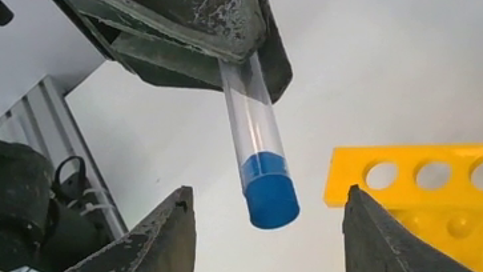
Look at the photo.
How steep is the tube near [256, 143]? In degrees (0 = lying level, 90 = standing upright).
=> 2°
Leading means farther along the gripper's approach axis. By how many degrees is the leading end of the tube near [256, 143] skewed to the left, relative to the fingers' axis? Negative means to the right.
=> 10
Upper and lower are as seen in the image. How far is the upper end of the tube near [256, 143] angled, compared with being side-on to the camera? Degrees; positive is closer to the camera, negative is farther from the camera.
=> -43
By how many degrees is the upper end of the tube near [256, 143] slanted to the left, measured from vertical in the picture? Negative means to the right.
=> 12
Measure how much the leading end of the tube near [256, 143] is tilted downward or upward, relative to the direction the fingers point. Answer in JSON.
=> {"direction": "down", "degrees": 4}
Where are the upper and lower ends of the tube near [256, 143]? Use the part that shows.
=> [238, 58] and [274, 228]
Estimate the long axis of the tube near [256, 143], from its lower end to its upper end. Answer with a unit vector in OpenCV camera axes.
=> [-0.14, -0.72, 0.68]
